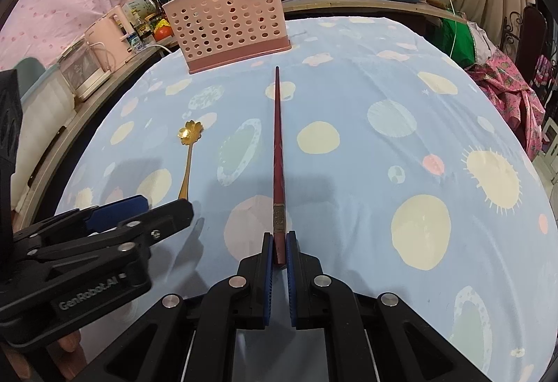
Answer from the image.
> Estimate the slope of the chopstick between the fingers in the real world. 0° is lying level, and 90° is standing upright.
0 deg
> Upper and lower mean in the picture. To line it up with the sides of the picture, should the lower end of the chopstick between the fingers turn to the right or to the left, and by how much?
turn it left by 1 deg
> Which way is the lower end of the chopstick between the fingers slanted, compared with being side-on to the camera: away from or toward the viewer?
toward
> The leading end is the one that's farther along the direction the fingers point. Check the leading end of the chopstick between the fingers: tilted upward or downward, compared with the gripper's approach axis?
up
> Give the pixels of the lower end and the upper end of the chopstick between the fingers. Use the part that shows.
column 280, row 266 and column 276, row 66
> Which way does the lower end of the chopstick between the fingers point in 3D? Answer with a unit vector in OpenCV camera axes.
x=0.02, y=0.84, z=-0.54
